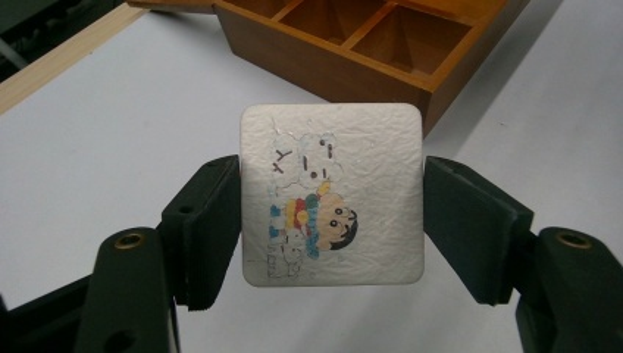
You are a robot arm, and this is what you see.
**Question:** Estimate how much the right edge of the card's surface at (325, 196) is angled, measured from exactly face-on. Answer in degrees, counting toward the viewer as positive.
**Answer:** -4

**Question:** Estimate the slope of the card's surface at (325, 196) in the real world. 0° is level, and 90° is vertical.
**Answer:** 32°

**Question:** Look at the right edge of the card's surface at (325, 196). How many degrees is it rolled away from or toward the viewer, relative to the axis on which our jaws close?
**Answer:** away by 1°

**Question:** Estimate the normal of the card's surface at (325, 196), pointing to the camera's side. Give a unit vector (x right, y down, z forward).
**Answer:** (0.02, -0.01, -1.00)

